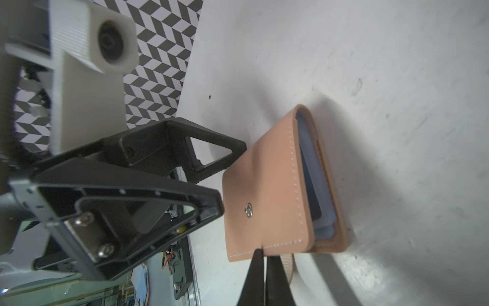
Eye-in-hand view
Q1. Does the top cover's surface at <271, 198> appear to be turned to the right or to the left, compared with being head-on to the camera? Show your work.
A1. Normal (right, down, forward): [-0.88, -0.13, -0.46]
Result: left

